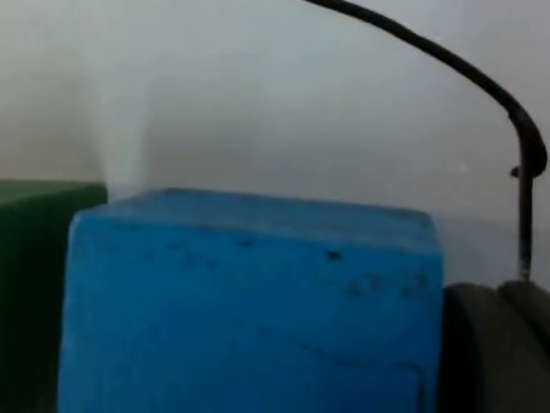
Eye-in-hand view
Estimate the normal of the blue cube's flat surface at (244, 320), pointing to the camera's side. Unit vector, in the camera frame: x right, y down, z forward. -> (-0.12, 0.00, -0.99)
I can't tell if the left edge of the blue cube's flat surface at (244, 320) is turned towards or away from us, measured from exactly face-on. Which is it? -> Away.
